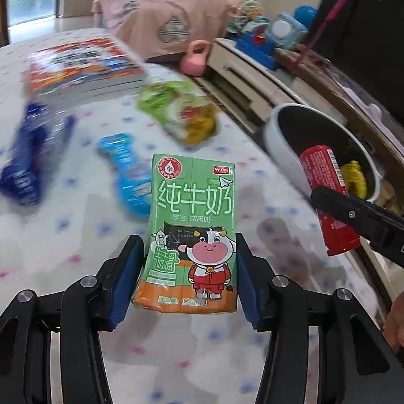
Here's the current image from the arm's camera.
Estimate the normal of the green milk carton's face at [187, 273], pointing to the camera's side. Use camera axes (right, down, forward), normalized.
(0.19, -0.49, -0.85)
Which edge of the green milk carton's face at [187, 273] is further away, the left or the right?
the right edge
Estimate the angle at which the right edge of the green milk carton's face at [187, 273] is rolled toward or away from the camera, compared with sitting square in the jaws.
6° away from the camera
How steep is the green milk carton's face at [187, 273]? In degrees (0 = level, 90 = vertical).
6°
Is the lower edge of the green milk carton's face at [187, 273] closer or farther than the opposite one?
closer
